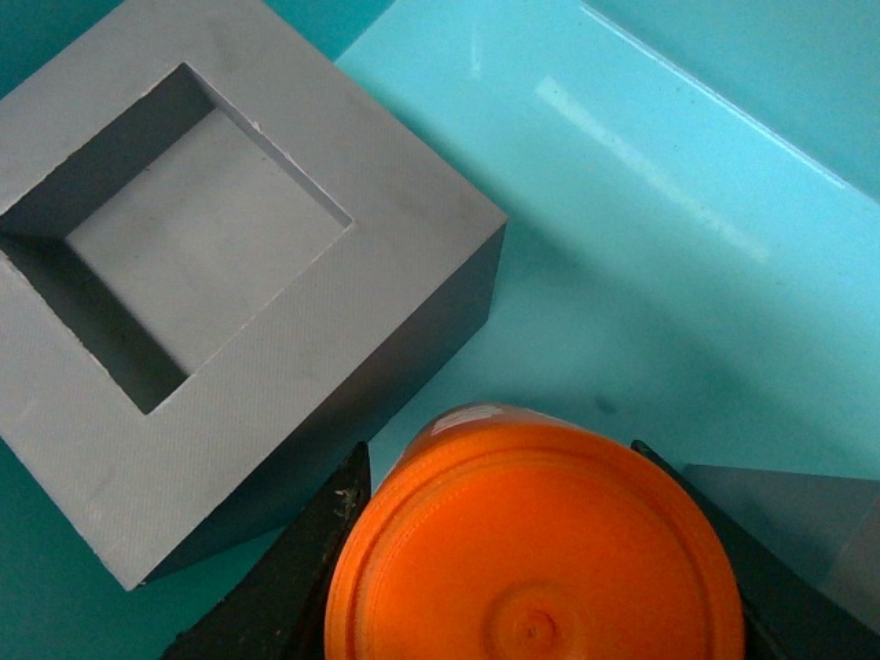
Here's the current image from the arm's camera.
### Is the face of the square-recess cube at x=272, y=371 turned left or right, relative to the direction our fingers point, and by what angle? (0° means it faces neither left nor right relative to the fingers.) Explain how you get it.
Normal (right, down, forward): x=-0.04, y=-0.23, z=-0.97
Fingers: x=0.01, y=-0.49, z=0.87
Result: left by 4°

